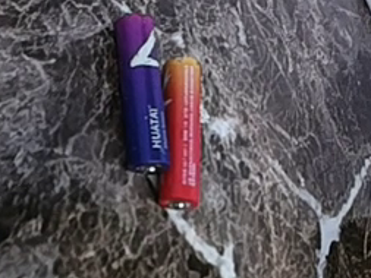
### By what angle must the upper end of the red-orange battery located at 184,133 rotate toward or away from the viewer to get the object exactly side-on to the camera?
turn it 27° toward the viewer

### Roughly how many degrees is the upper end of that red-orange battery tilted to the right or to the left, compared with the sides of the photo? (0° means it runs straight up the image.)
1° left

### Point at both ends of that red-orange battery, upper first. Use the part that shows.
182,57 and 184,208

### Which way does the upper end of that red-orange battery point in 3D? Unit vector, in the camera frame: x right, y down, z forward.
[-0.01, -0.90, 0.43]

